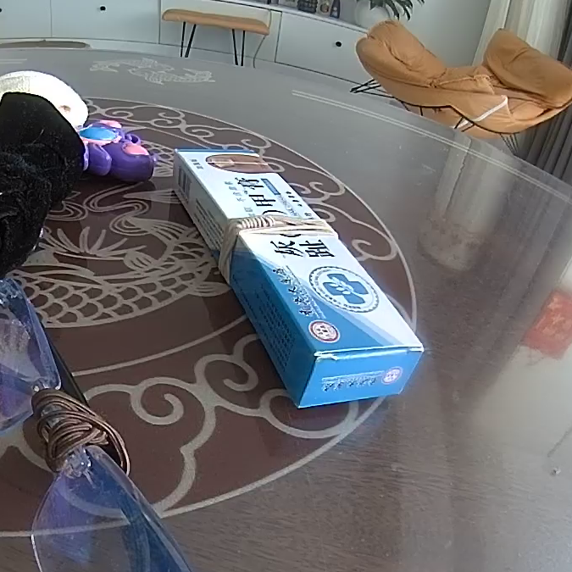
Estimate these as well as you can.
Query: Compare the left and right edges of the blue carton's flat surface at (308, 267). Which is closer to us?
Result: the left edge
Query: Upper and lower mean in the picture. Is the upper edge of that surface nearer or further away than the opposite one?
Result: further away
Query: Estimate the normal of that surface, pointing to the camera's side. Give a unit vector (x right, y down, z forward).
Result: x=0.24, y=-0.80, z=-0.55
